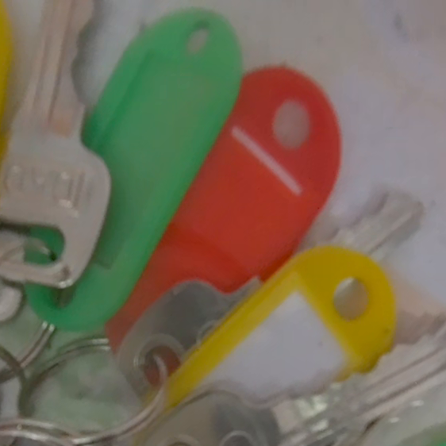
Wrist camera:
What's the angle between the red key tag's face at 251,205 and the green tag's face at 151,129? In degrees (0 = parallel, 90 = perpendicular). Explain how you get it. Normal (right, down, forward): x=0.24, y=-0.16, z=-0.96
Other normal: x=-0.25, y=-0.45, z=-0.86
Result: 34 deg
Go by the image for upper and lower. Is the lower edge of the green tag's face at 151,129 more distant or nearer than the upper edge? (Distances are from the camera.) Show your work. Normal (right, down, forward): x=-0.25, y=-0.45, z=-0.86
Result: nearer
